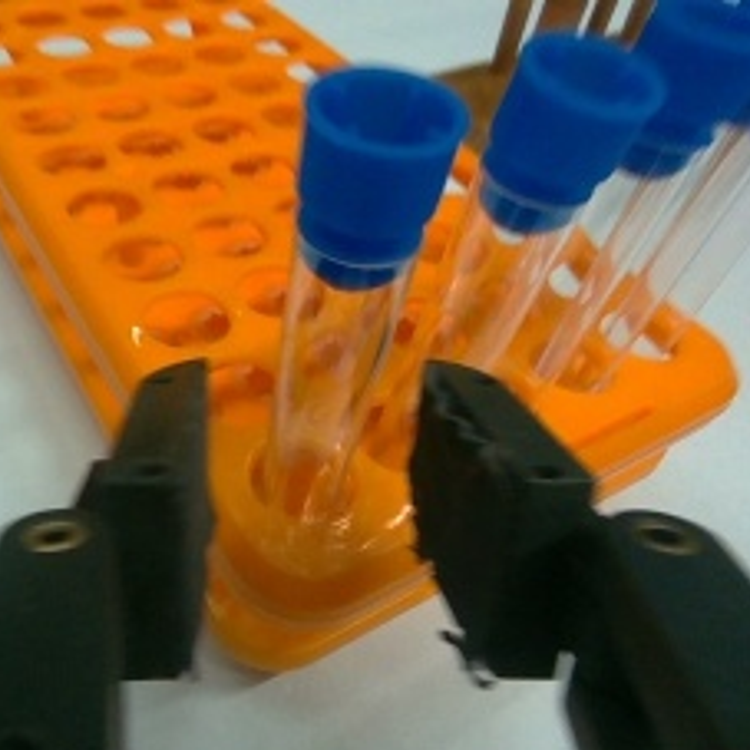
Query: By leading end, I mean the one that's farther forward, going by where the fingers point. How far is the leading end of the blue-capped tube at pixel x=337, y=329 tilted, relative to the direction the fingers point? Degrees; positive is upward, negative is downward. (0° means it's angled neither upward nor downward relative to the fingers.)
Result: -57
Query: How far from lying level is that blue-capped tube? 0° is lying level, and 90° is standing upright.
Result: 88 degrees
